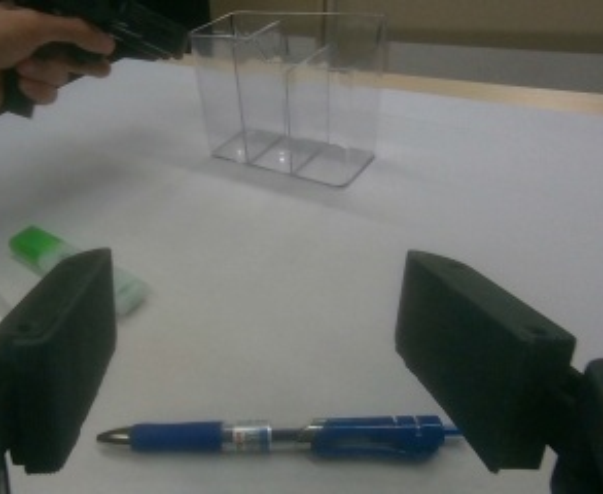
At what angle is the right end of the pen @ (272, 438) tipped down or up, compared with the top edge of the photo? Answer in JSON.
{"direction": "none", "degrees": 0}

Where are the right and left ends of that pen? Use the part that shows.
(460, 437) and (97, 437)

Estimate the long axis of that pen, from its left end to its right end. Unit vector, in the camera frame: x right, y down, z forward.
[1.00, -0.06, 0.04]

